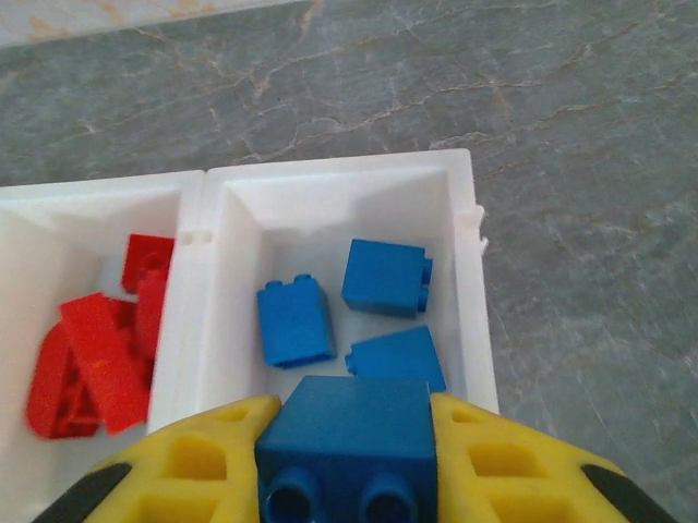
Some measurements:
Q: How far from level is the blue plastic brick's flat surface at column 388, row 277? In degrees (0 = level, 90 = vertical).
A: 3°.
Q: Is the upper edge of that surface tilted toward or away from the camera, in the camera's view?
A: Away from the camera.
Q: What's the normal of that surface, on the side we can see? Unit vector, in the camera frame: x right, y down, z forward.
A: [-0.10, -0.32, -0.94]
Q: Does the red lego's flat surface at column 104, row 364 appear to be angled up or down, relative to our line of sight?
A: Up.
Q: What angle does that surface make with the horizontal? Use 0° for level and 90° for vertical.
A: 35°.
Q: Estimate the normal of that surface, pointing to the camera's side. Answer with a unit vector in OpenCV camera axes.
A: [0.44, -0.36, -0.82]
